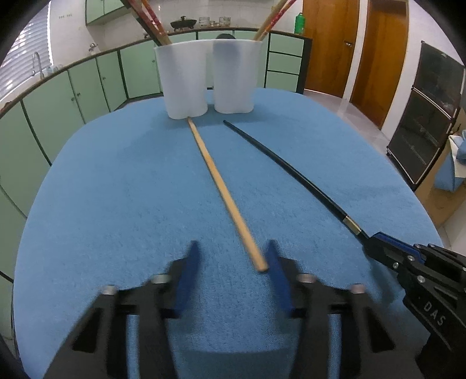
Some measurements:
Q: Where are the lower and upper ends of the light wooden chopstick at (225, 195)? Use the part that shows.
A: (263, 271) and (188, 118)
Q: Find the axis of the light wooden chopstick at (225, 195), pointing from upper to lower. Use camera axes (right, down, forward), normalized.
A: x=0.38, y=0.70, z=-0.60
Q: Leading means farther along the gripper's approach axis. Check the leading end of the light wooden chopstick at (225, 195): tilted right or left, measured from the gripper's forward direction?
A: left
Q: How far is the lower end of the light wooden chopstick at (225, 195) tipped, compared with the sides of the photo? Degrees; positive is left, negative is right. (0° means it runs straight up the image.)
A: -26
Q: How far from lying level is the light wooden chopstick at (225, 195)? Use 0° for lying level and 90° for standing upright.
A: 0 deg
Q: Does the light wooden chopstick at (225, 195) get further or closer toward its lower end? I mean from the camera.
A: closer
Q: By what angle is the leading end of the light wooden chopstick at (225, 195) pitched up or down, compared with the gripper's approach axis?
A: up by 37 deg
